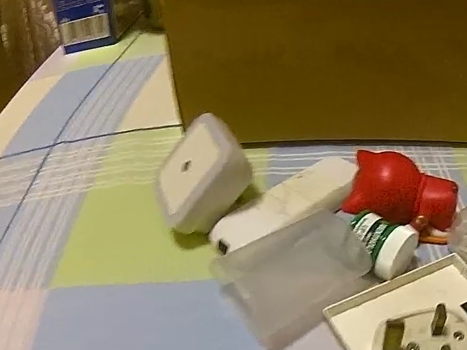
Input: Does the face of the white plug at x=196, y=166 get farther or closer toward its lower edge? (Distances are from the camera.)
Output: Closer.
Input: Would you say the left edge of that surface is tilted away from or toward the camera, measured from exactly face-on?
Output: Away.
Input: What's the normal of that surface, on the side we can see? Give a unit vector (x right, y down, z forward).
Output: [-0.69, -0.43, -0.58]
